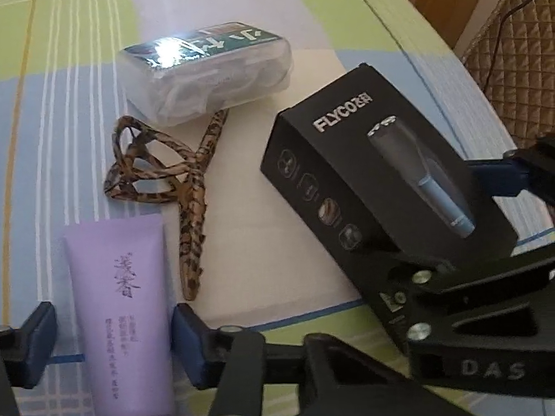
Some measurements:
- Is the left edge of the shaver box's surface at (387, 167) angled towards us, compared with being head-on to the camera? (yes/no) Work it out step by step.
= Normal (right, down, forward): [0.28, -0.48, -0.83]
Result: Yes
